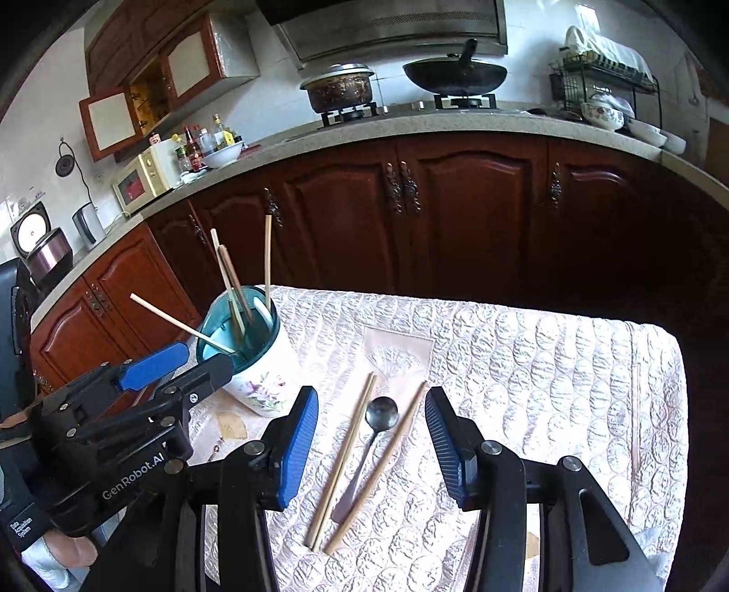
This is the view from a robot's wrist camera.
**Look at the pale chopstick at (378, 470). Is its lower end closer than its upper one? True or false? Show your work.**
Ends: lower (326, 553); upper (425, 382)
Axis, upper to lower (right, down, forward): (-0.49, 0.61, -0.62)
Result: True

